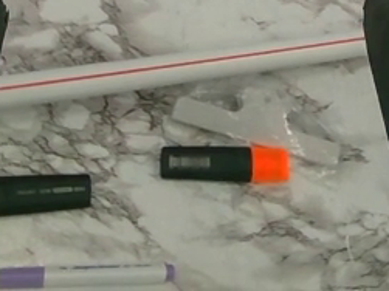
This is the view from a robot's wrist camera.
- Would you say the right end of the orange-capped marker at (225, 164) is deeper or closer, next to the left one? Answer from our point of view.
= Deeper
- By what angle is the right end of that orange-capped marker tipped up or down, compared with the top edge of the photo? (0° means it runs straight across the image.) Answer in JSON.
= {"direction": "down", "degrees": 1}
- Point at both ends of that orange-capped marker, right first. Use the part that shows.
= (290, 165) and (160, 163)
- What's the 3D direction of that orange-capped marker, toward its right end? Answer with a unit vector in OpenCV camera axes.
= x=0.98, y=0.02, z=0.20
